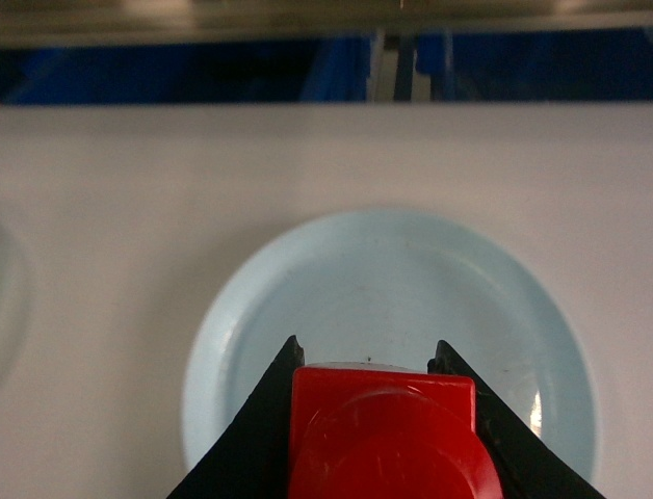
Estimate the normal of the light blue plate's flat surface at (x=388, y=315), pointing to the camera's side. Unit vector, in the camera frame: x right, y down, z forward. x=-0.12, y=-0.42, z=-0.90
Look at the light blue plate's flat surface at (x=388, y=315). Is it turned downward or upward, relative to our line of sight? Upward.
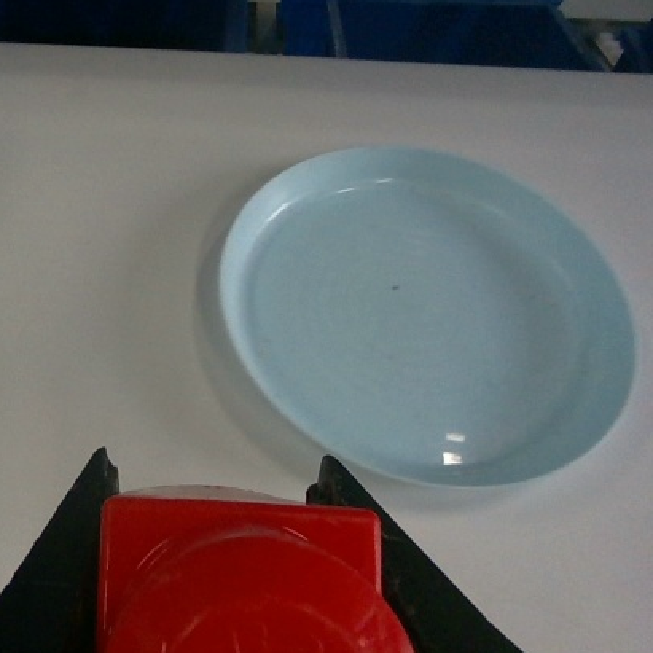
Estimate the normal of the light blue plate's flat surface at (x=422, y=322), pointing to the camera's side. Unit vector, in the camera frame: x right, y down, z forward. x=0.23, y=-0.51, z=-0.83
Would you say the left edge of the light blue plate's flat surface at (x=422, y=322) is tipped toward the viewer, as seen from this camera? Yes.
